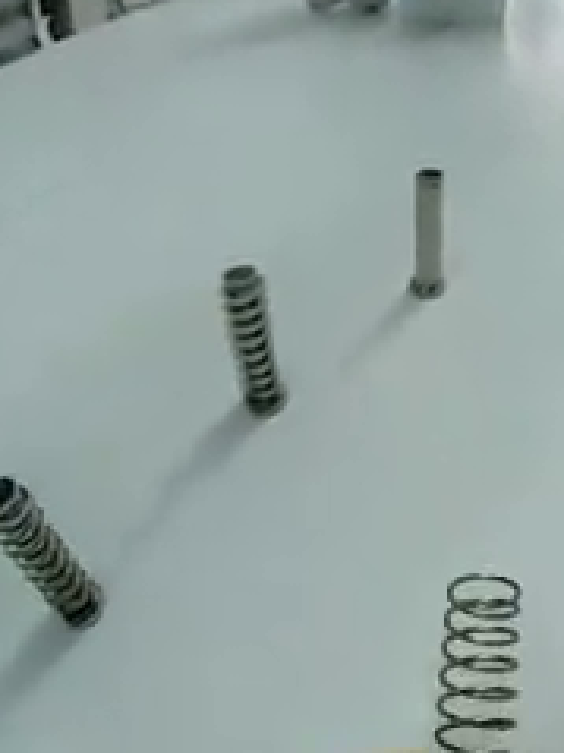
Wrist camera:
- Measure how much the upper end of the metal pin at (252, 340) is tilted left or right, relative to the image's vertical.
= Left by 12°.
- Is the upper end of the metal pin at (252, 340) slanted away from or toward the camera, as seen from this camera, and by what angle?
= Toward the camera by 39°.
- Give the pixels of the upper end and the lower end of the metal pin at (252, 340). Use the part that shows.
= (237, 266) and (268, 415)
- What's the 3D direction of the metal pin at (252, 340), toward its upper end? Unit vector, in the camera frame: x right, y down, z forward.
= [-0.15, -0.74, -0.66]
